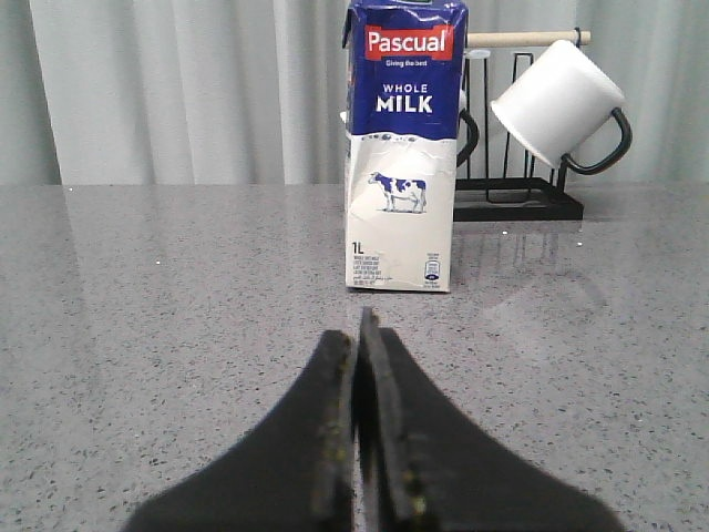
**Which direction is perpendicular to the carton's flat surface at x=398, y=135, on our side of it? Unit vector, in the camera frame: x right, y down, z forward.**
x=-0.13, y=0.34, z=-0.93

